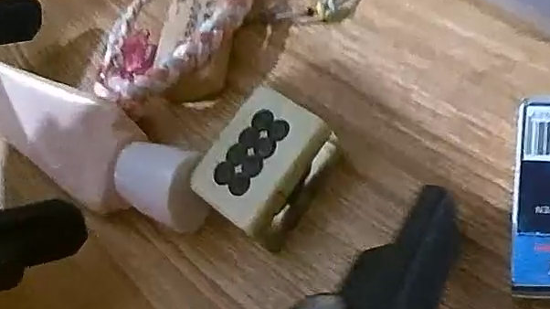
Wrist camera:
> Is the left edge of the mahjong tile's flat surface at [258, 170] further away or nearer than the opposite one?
Further away
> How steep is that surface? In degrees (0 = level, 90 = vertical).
0 deg
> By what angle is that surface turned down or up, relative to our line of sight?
Up by 28 deg
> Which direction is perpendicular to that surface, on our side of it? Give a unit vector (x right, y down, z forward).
(-0.42, -0.44, -0.79)
